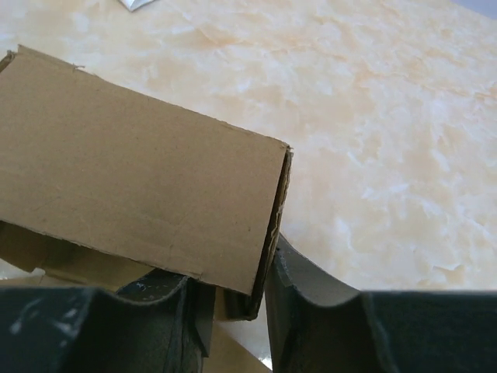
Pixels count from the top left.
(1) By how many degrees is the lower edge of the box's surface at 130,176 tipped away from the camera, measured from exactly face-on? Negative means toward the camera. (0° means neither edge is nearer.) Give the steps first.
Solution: Normal (right, down, forward): (0.20, -0.44, -0.88)
Result: -28
